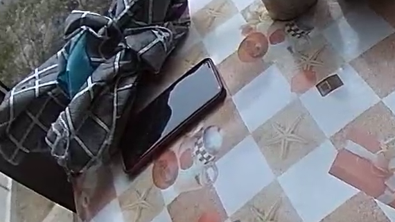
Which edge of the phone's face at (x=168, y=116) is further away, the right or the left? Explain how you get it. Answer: Normal (right, down, forward): [-0.55, -0.52, -0.66]
Result: The left edge.
